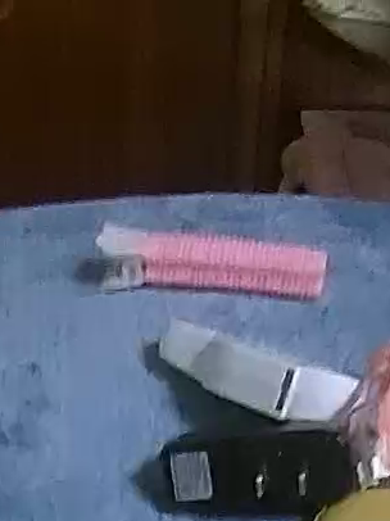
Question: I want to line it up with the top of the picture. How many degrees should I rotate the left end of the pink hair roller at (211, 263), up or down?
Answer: turn it 6 deg down

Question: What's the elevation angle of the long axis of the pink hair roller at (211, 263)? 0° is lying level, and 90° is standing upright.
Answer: 3 deg

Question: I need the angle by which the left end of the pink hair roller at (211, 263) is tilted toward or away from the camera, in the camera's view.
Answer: 4 deg away

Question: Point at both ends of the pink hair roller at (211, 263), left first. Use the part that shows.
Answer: (96, 256) and (325, 278)

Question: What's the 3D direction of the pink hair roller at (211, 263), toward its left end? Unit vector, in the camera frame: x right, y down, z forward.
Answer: x=-0.99, y=-0.10, z=0.09

